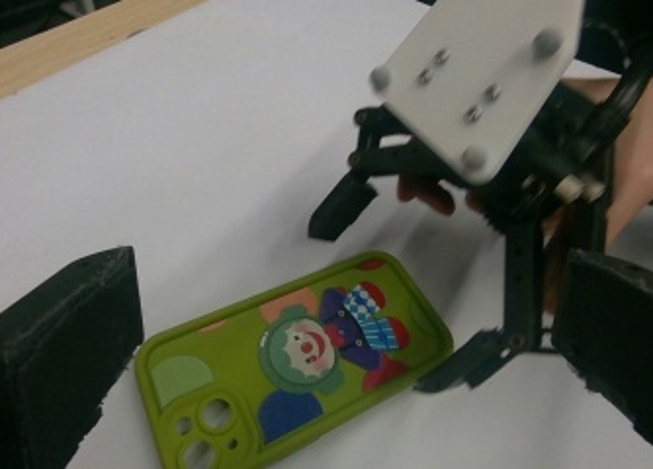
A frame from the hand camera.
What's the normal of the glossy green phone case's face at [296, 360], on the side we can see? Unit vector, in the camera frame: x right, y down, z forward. [0.15, -0.60, -0.79]
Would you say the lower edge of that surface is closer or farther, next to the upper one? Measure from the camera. Closer.
